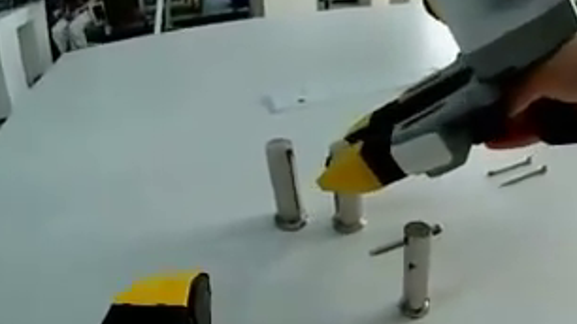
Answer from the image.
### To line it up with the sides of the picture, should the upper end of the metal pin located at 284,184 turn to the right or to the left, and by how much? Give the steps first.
Ends: upper 278,138; lower 292,231
Result: Turn it 8° right.

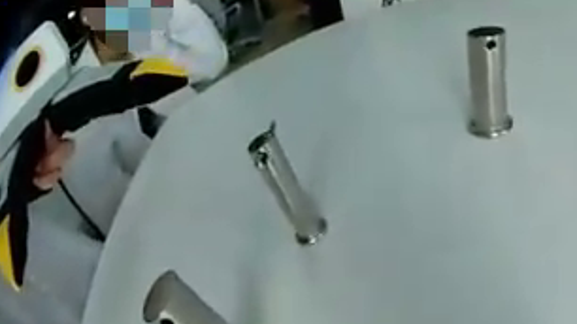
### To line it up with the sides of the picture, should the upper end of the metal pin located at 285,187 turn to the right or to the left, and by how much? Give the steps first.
Ends: upper 257,134; lower 317,240
Result: Turn it 30° right.

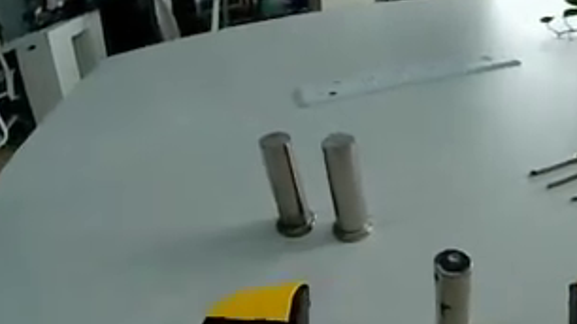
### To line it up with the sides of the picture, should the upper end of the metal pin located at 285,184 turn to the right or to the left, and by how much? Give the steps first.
Ends: upper 272,133; lower 301,235
Result: Turn it 16° right.

